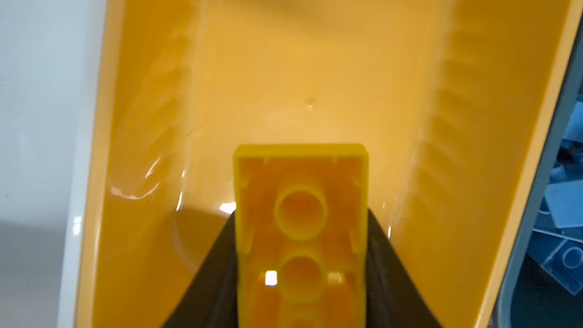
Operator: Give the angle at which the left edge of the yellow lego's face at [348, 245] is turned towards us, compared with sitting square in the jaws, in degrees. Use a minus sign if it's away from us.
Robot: -1
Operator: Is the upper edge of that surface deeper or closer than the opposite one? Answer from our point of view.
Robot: closer
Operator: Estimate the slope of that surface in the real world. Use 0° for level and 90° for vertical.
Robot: 13 degrees
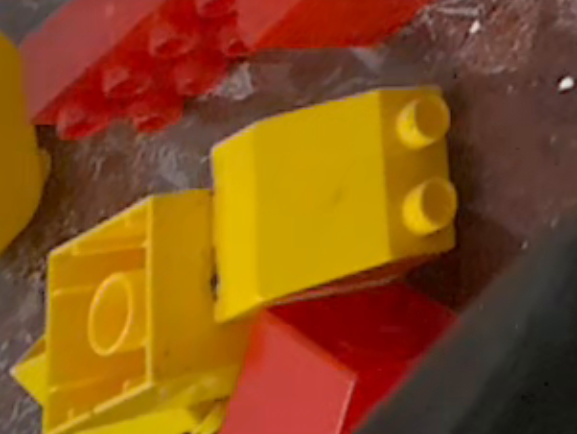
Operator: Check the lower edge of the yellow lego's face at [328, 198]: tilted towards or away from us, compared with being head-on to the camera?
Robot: towards us
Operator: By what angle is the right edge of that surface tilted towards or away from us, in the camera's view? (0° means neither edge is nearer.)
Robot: towards us by 10 degrees
